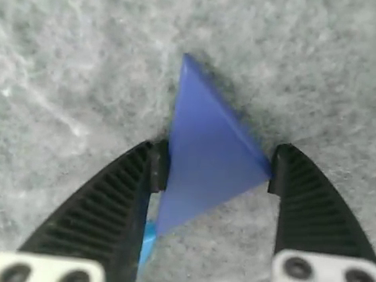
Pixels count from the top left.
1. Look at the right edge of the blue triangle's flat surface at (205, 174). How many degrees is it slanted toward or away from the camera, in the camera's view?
Toward the camera by 8 degrees
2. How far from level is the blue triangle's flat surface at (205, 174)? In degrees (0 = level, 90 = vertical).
5 degrees
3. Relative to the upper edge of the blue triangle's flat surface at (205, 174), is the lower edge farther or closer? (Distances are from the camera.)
Farther
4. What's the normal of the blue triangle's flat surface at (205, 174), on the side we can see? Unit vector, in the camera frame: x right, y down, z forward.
x=-0.15, y=0.54, z=-0.83
